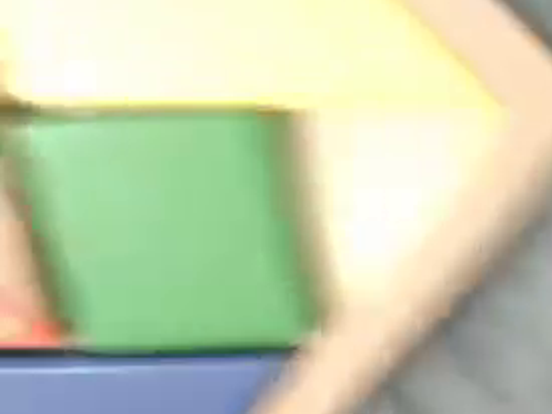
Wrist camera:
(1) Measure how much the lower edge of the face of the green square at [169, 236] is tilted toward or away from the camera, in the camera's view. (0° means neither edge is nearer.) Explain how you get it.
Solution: Normal (right, down, forward): x=-0.22, y=0.15, z=-0.96
Result: Away by 11 degrees
